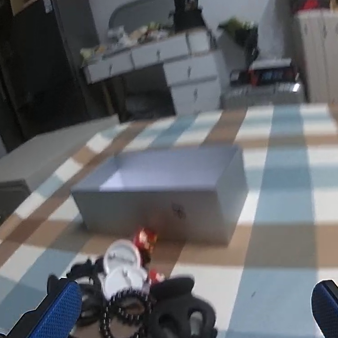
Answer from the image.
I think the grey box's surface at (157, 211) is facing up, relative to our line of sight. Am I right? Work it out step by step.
Normal (right, down, forward): [-0.42, 0.45, -0.79]
Result: No
